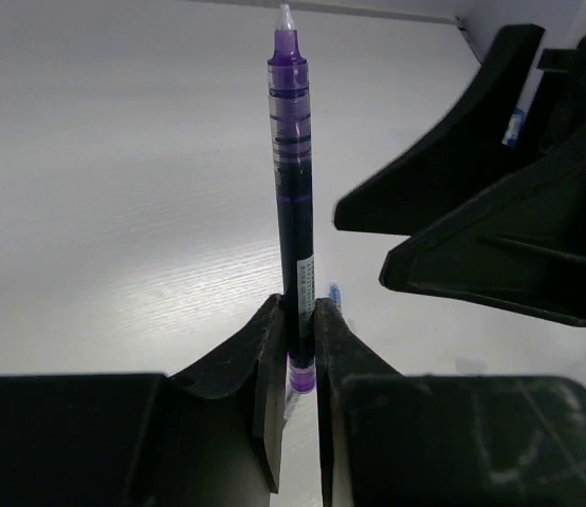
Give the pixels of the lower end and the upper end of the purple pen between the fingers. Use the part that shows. (303, 392) and (285, 4)
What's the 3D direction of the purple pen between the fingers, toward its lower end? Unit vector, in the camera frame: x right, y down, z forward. x=0.05, y=0.85, z=0.52
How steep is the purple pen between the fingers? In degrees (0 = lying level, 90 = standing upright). 50°
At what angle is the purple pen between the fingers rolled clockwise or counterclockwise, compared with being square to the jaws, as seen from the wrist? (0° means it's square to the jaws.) 0°
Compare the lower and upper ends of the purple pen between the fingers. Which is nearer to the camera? upper
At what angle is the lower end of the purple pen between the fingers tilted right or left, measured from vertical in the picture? 3° right
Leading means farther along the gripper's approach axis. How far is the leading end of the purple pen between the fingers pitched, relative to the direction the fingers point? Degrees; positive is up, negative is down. 72
